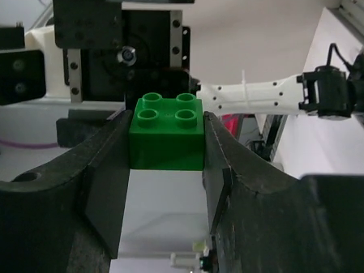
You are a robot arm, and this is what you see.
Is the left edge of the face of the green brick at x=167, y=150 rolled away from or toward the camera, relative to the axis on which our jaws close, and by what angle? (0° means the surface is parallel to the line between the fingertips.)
1° away
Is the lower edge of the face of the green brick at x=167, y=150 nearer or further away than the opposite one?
further away
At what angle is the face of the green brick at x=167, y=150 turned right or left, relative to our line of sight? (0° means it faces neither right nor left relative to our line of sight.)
5° left
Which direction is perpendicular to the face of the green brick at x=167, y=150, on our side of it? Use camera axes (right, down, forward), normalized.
[-0.03, 0.49, -0.87]
